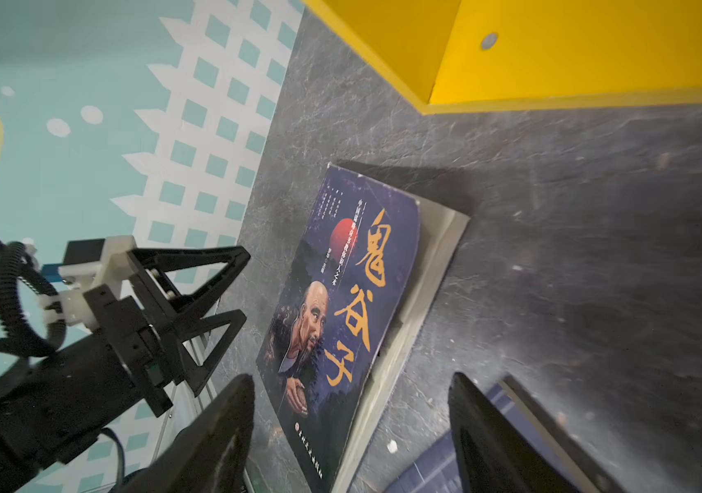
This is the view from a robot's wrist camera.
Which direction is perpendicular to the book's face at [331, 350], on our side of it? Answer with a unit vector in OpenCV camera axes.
(-0.75, -0.18, -0.64)
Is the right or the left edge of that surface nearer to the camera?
right
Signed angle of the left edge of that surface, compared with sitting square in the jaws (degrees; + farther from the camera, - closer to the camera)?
49
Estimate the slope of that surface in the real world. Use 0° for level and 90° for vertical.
3°
